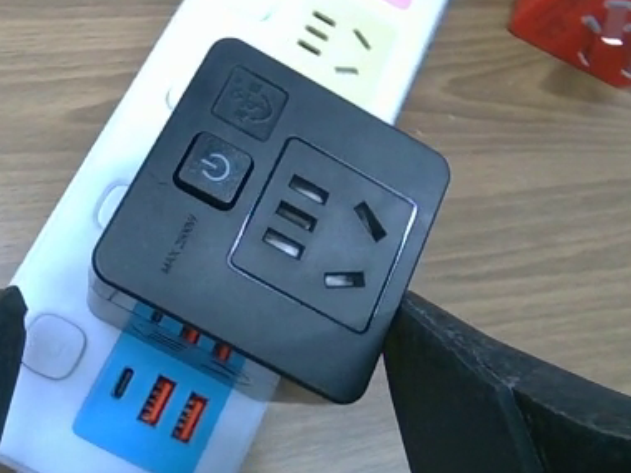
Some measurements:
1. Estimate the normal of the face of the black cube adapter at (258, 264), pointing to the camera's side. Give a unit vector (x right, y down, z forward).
(0.29, -0.22, -0.93)
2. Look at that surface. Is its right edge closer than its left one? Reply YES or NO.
NO
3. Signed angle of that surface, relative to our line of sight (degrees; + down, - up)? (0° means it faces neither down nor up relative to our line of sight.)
-11
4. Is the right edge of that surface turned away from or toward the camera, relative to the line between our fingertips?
away from the camera
